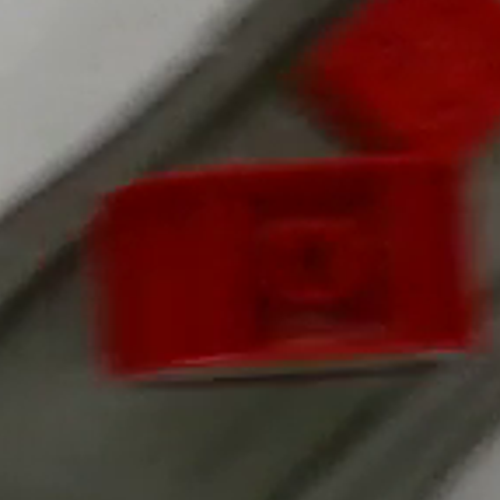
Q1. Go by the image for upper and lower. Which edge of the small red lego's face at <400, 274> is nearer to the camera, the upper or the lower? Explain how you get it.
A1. Normal (right, down, forward): x=0.31, y=-0.17, z=-0.94
Result: The lower edge.

